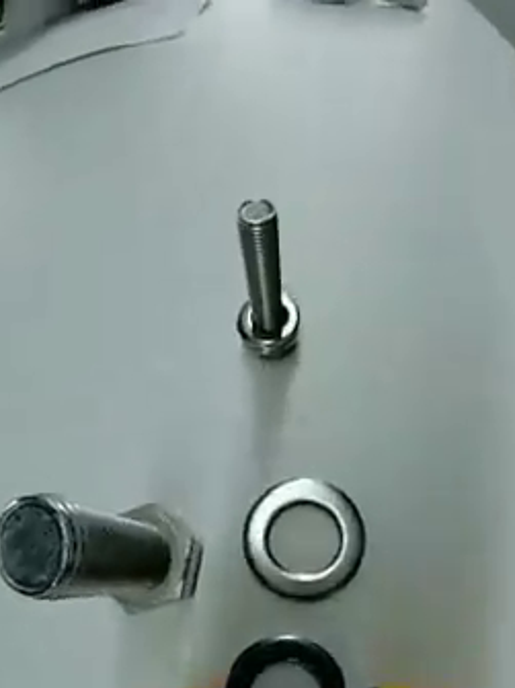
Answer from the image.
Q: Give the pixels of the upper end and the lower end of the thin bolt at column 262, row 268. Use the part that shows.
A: column 253, row 199 and column 271, row 338
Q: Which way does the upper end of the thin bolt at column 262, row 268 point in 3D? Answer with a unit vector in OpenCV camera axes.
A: [-0.10, -0.51, -0.86]
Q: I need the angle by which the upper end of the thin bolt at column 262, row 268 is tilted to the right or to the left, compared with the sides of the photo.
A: 7 deg left.
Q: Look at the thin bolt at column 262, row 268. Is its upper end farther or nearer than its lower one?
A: Nearer.
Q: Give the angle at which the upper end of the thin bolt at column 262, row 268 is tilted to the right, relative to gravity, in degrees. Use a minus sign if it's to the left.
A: 0
